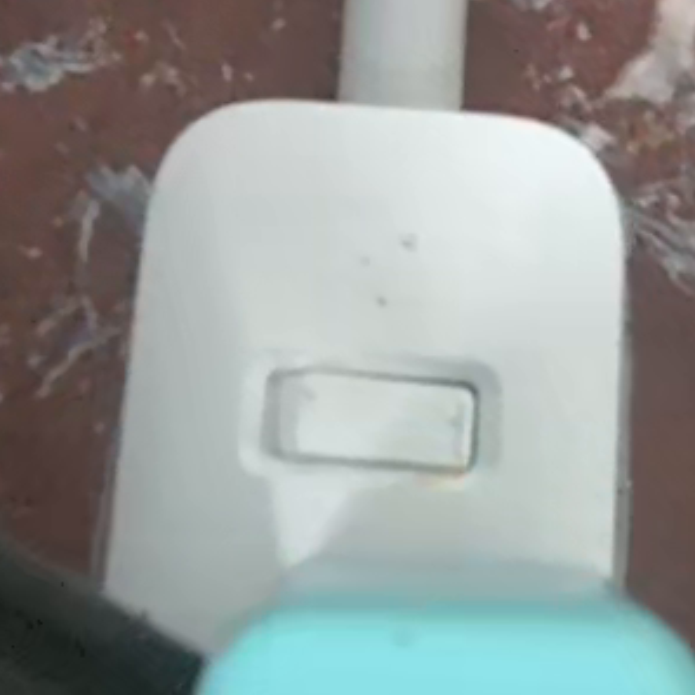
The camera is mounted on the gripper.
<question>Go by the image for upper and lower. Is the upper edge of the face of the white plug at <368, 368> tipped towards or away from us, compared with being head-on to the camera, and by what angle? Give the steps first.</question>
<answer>Normal (right, down, forward): (-0.07, -0.08, -0.99)
Result: Away by 4°</answer>
